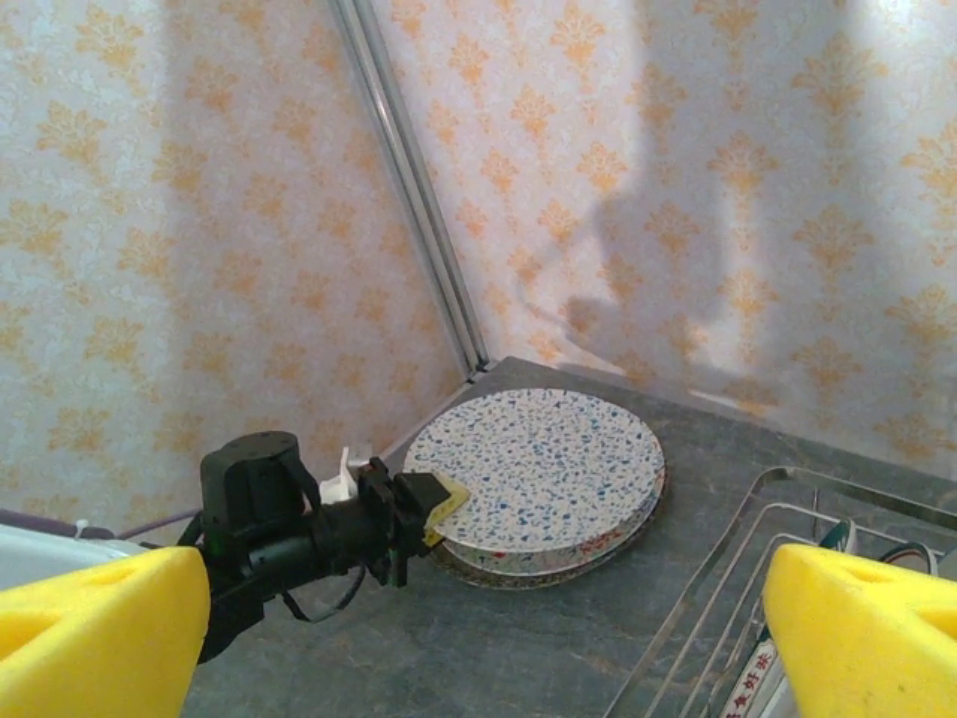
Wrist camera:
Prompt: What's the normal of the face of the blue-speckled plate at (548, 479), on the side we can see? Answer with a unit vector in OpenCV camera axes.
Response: [-0.13, -0.87, -0.48]

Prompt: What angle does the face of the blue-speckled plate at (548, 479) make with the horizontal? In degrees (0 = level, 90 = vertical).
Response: 10°

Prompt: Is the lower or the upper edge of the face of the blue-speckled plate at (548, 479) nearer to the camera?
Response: the lower edge

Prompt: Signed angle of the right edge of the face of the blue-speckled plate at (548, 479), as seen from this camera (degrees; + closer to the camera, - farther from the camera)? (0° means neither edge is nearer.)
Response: 6

